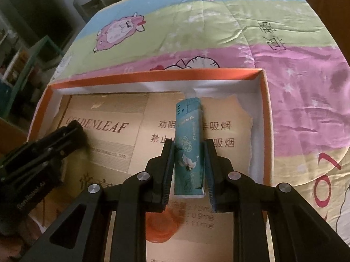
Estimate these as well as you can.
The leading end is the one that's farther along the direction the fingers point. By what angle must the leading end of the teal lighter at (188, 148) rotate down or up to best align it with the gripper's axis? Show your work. Ends: upper (189, 97); lower (187, 197)
Axis, lower to upper (right, down, forward): (0.06, -0.88, 0.46)
Fingers: (0.09, -0.42, 0.90)
Result: Turn it down by 37 degrees
